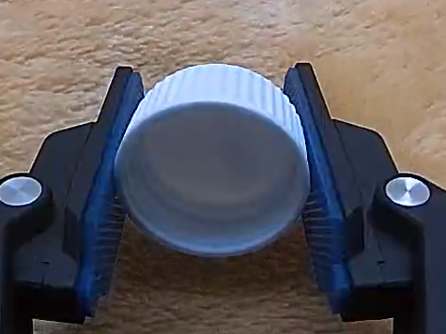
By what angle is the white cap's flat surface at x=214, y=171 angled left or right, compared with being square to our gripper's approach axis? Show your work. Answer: Normal (right, down, forward): x=-0.03, y=0.43, z=-0.90
Fingers: x=-0.02, y=-0.60, z=0.80
Result: 3° left
